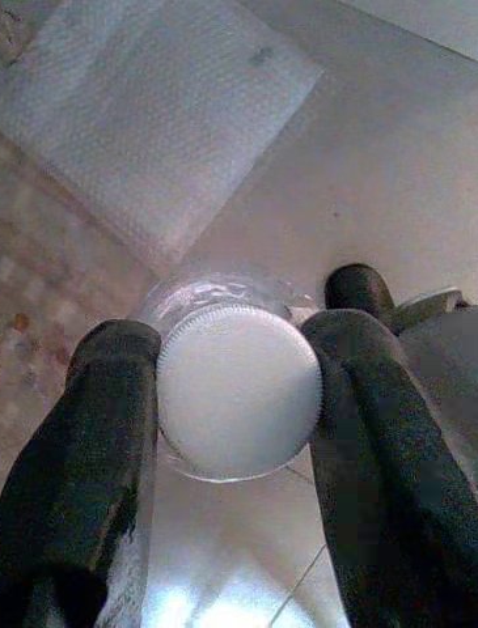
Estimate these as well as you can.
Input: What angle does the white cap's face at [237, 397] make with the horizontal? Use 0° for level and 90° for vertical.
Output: 10°
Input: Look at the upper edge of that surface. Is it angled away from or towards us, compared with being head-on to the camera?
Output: towards us
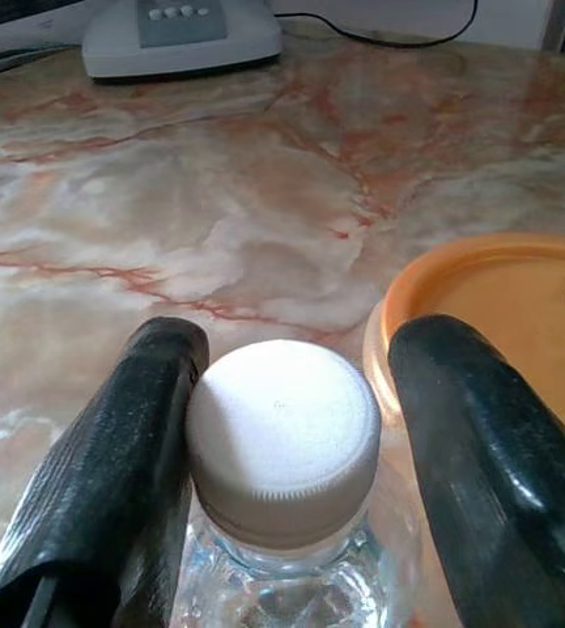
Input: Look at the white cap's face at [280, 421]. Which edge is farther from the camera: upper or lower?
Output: the upper edge
